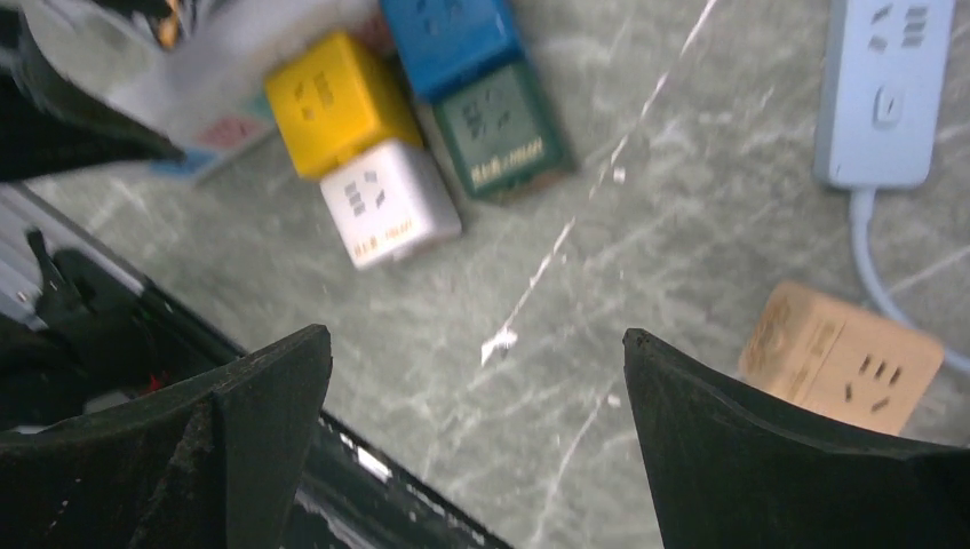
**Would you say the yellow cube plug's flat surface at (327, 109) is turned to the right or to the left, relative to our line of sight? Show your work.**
Normal (right, down, forward): x=-0.31, y=0.07, z=-0.95
Result: Left

